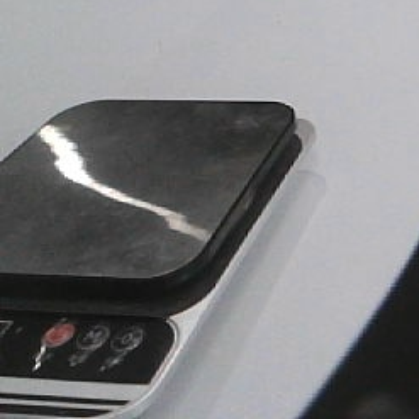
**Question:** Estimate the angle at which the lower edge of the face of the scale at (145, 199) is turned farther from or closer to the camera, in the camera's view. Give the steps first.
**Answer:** Normal (right, down, forward): x=-0.22, y=-0.80, z=-0.56
Result: closer by 57°

